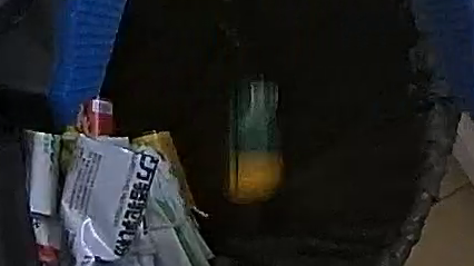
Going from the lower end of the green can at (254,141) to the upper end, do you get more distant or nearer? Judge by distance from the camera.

Nearer

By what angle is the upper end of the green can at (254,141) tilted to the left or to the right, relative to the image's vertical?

0 degrees

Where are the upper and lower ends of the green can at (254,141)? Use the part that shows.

(255,77) and (254,205)

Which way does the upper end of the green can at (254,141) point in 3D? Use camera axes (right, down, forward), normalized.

x=0.01, y=-0.99, z=-0.17

